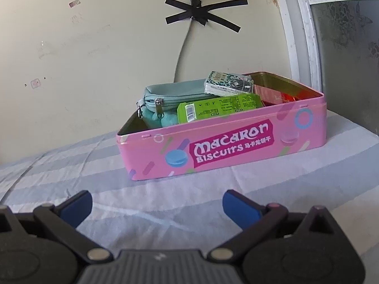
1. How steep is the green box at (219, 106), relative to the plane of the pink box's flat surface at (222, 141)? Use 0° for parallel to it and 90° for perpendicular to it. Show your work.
Ends: left (177, 115); right (261, 99)
Axis, right to left (right, down, forward): (-0.98, 0.19, 0.06)
Other normal: (-0.03, 0.42, -0.91)
Result: 3°
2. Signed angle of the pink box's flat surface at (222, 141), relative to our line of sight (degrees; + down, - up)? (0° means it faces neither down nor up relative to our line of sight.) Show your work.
Normal (right, down, forward): (-0.03, 0.42, -0.91)
Result: 25
